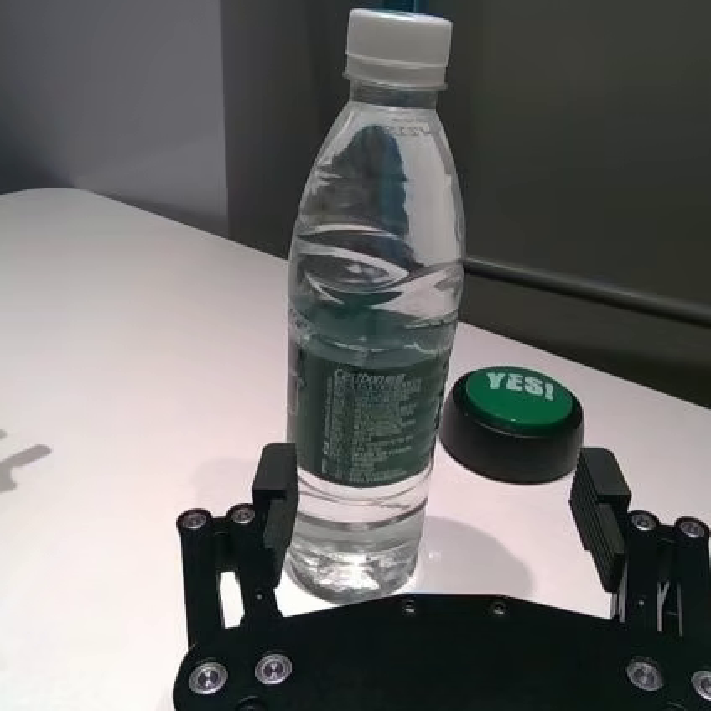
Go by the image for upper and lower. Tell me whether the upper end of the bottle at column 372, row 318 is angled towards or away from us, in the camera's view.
towards
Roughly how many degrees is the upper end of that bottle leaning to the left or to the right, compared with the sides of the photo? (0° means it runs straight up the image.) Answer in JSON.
{"direction": "right", "degrees": 4}
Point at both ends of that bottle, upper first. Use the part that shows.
column 396, row 12 and column 350, row 602
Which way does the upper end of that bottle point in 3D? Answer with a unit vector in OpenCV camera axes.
(0.06, -0.92, -0.39)
